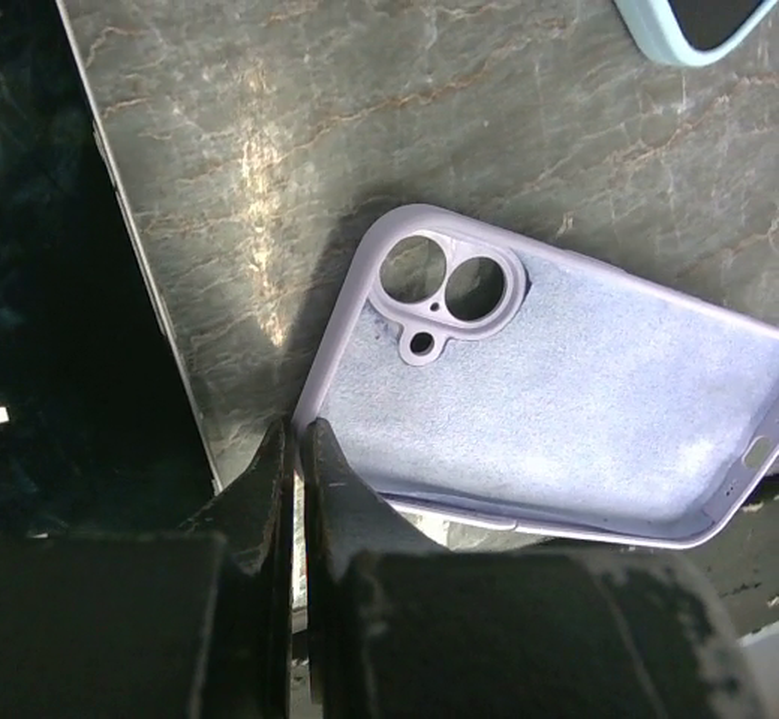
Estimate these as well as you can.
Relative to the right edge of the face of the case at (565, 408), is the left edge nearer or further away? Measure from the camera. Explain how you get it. Normal (right, down, forward): x=0.38, y=0.44, z=-0.81
Result: Nearer.
